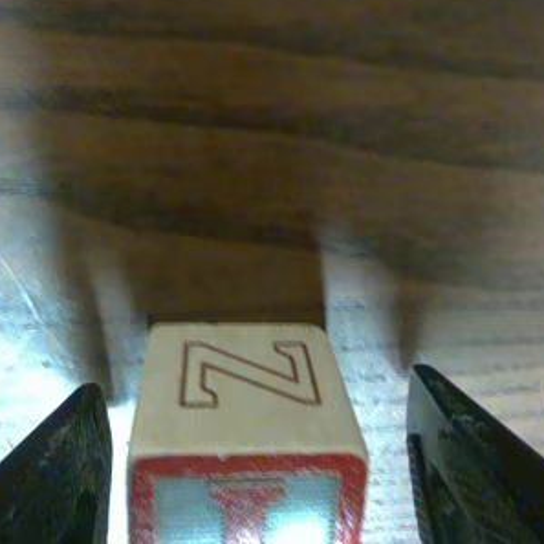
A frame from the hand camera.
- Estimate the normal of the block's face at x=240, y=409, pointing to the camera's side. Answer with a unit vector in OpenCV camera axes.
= [0.04, -0.89, -0.45]
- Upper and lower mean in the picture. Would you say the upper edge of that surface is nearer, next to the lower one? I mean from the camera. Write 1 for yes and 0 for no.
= 0
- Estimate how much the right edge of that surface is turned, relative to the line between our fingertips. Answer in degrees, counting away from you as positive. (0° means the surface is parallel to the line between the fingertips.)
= 1
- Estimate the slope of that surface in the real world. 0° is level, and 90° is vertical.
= 88 degrees
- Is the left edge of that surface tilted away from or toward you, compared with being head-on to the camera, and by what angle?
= toward by 1 degree
